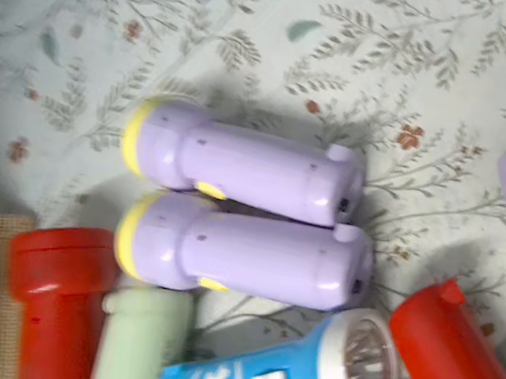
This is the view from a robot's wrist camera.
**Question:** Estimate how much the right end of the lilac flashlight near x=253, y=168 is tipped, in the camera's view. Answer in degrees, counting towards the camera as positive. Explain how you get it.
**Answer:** Ends: right x=360, y=198; left x=125, y=131
Axis, left to right (right, down, forward): (0.77, 0.24, -0.59)
Result: 38

